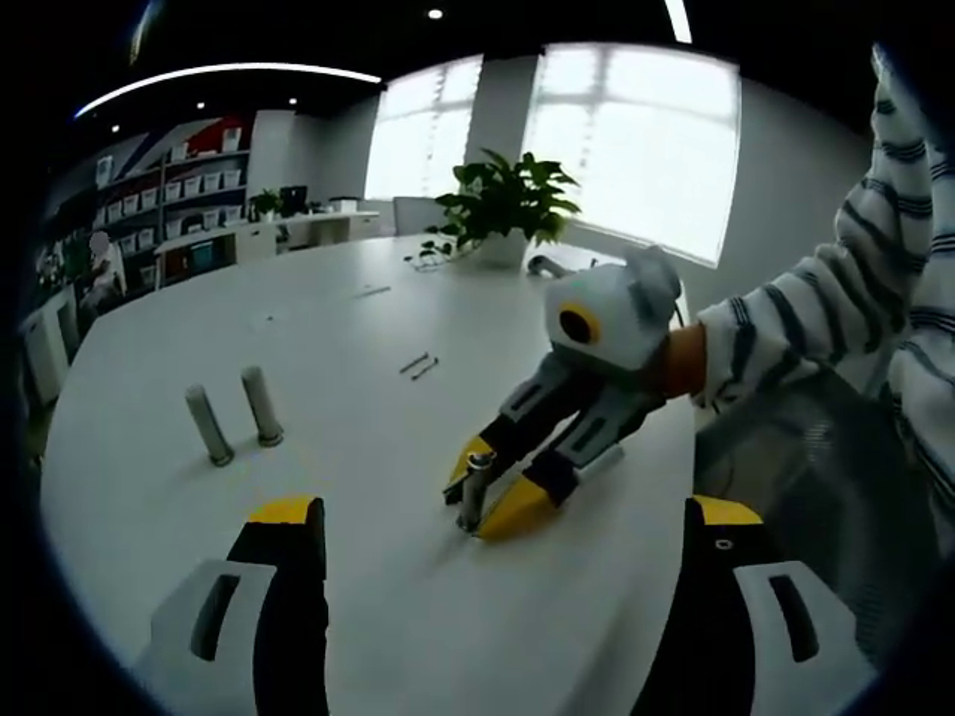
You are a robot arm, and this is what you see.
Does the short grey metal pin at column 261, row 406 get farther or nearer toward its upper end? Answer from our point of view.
nearer
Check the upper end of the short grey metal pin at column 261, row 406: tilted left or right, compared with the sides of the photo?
left
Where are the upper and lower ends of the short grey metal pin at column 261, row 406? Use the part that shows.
column 249, row 367 and column 275, row 444
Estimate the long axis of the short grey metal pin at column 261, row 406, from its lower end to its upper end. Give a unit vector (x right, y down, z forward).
x=0.09, y=-0.88, z=-0.47
